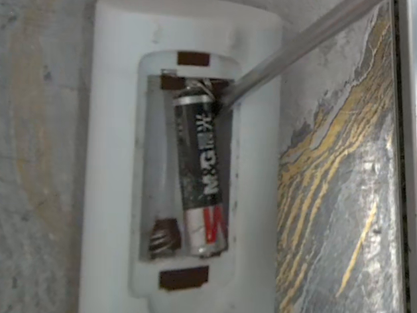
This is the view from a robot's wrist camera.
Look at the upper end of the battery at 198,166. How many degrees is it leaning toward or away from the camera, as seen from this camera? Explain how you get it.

Ends: upper 191,78; lower 205,258
Axis, lower to upper (right, down, forward): (-0.11, -0.99, -0.05)
Result: Toward by 4 degrees.

